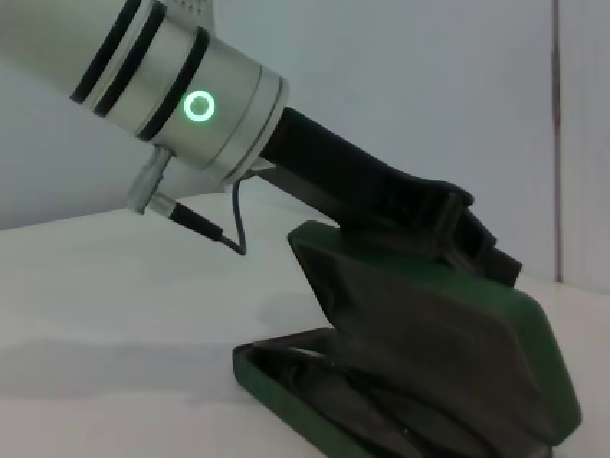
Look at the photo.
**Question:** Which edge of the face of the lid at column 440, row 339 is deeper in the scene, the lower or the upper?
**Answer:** the lower edge

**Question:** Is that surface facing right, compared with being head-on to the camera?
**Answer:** no

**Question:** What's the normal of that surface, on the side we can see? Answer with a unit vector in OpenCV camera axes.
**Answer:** x=-0.71, y=0.44, z=-0.56

